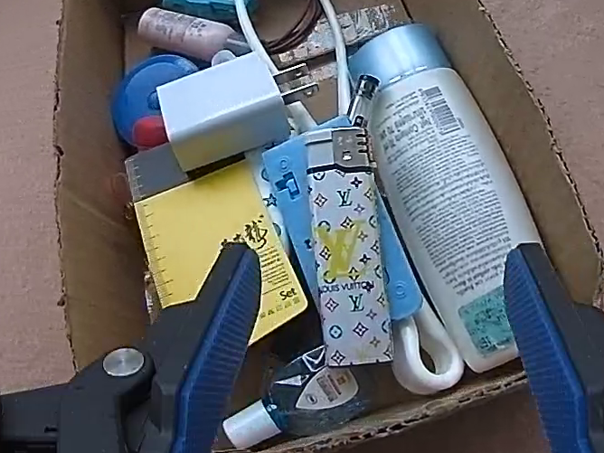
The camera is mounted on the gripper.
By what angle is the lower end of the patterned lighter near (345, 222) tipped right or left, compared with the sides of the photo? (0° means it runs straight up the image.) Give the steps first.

Ends: lower (357, 364); upper (336, 79)
Result: 4° right

